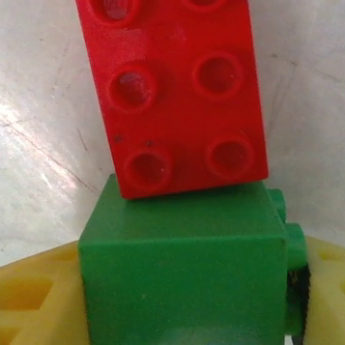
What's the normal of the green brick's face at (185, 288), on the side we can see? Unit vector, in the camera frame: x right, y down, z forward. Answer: [-0.07, 0.35, -0.93]
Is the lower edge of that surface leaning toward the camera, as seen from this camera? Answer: No.
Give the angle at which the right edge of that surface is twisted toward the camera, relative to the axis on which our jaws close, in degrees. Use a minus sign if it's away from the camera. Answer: 1
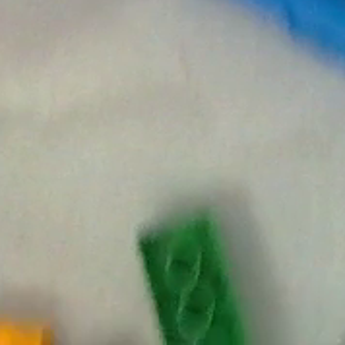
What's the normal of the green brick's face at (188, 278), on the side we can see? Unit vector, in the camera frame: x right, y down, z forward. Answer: [-0.15, -0.02, -0.99]
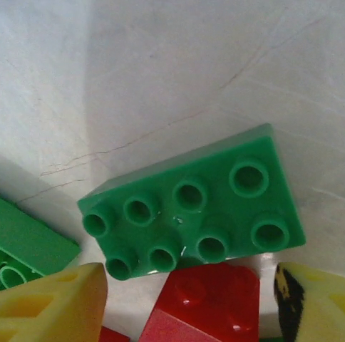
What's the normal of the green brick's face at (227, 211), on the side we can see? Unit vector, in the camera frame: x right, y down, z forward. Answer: [-0.35, 0.28, -0.90]
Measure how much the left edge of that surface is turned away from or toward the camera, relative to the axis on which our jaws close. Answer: 17° away from the camera.
